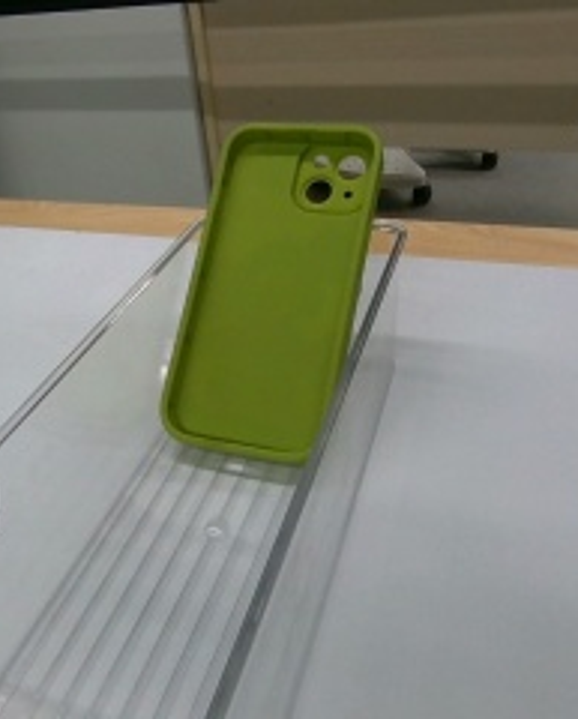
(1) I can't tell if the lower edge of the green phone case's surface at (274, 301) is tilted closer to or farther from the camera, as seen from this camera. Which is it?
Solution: closer
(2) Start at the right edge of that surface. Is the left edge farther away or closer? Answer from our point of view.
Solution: farther away
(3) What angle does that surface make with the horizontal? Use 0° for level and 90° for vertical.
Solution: 40 degrees
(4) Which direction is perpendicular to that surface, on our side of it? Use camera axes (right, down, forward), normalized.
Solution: [-0.19, -0.25, -0.95]
